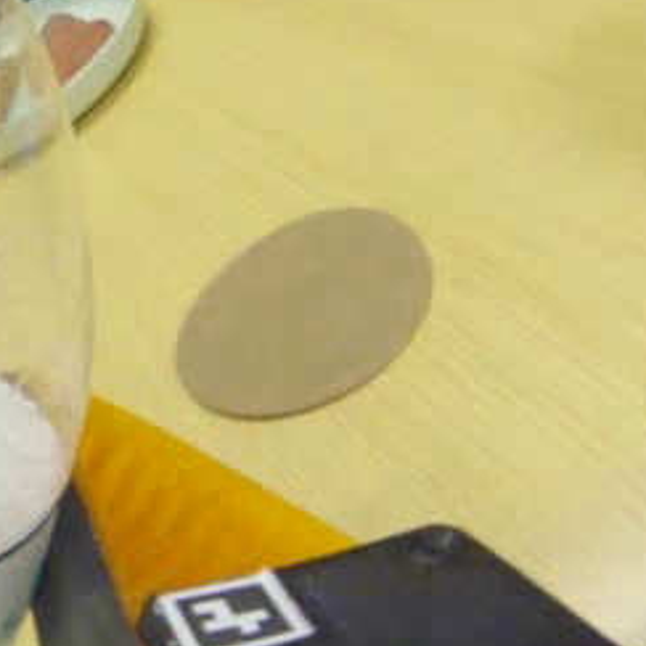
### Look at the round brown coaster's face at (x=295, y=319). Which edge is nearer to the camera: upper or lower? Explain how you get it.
Normal (right, down, forward): (-0.40, -0.58, -0.71)
Result: The lower edge

